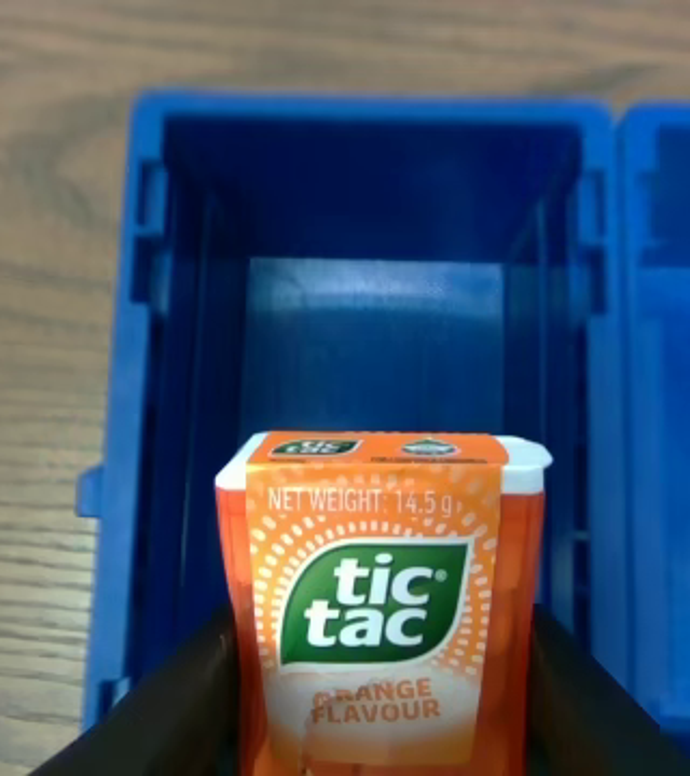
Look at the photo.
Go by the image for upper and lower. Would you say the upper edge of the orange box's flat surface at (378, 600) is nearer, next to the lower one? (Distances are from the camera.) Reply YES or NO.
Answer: YES
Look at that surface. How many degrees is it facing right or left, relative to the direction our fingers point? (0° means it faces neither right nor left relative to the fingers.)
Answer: right by 3 degrees
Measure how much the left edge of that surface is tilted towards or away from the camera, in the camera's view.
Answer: 0 degrees
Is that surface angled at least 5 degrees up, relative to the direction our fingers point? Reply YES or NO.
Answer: YES
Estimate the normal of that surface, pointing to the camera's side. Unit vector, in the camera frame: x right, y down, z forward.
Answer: [-0.05, 0.18, -0.98]
